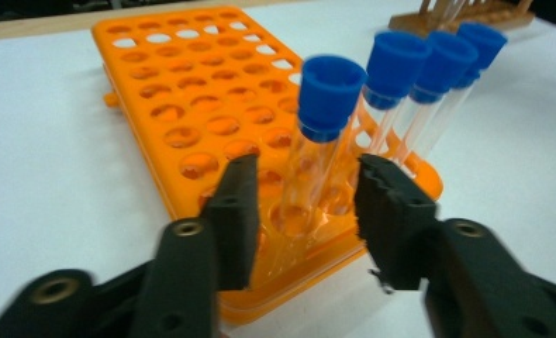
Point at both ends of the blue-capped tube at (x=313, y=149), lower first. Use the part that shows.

(x=287, y=236) and (x=340, y=57)

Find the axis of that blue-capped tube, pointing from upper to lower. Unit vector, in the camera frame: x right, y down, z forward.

(-0.11, 0.60, 0.79)

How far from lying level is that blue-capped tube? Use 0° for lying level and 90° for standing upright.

85°

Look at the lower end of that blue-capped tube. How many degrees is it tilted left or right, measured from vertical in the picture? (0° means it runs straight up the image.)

Left by 17°

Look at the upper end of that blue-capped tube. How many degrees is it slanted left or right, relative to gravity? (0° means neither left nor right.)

Right by 2°

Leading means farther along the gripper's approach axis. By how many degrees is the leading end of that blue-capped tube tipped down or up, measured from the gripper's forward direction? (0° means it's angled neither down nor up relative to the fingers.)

Down by 55°

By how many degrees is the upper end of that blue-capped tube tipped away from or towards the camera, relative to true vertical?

Towards the camera by 5°

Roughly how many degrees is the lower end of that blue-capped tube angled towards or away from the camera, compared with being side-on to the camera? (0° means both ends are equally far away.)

Away from the camera by 53°

